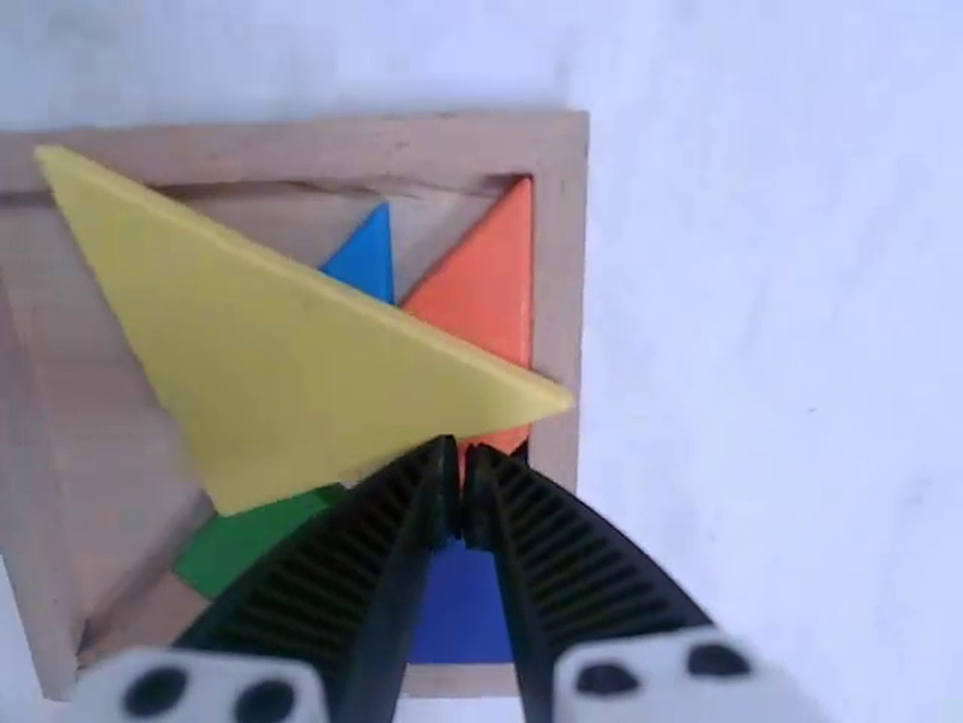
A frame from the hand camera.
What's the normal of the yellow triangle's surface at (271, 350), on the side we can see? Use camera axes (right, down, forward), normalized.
[-0.14, 0.37, -0.92]
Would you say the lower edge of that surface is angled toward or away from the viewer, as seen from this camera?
away
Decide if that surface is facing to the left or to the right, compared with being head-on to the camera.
left
